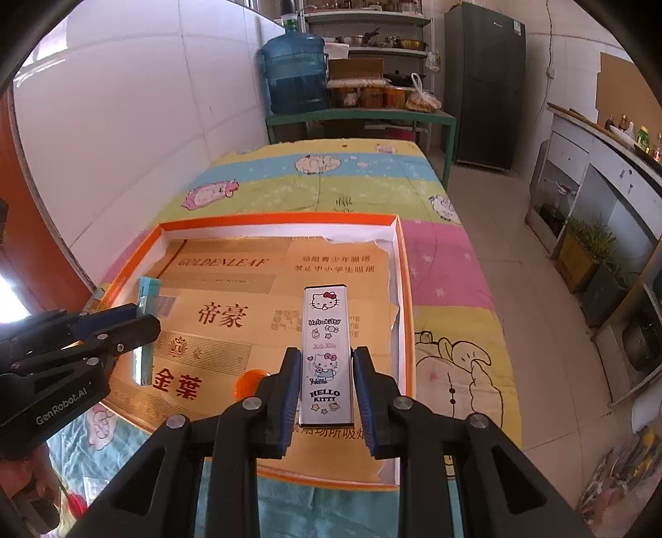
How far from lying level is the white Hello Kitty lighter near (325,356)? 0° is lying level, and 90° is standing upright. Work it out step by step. Ends: upper (324,284); lower (327,428)
Axis, lower to upper (right, down, forward): x=-0.03, y=-0.77, z=0.64
Up: x=-0.06, y=-0.72, z=-0.69
Result: 7 deg
